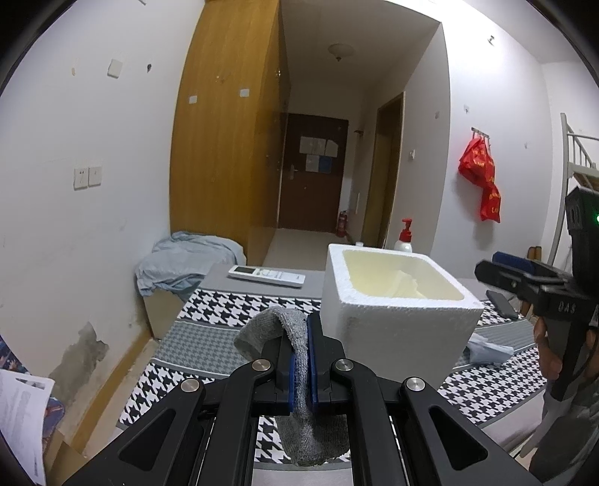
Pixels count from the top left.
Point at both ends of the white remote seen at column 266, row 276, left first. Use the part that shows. column 228, row 270 and column 304, row 281
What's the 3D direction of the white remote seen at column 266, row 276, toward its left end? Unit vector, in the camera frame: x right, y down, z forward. x=-0.99, y=-0.13, z=0.05
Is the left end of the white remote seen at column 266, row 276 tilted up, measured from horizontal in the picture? yes
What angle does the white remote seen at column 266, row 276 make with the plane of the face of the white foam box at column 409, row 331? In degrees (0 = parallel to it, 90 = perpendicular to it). 2°
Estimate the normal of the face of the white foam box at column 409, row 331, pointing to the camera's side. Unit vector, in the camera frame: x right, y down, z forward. x=-0.05, y=0.28, z=-0.96
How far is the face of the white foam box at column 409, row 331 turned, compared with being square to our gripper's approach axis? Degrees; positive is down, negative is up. 5
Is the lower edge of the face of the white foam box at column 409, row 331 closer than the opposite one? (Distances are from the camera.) no
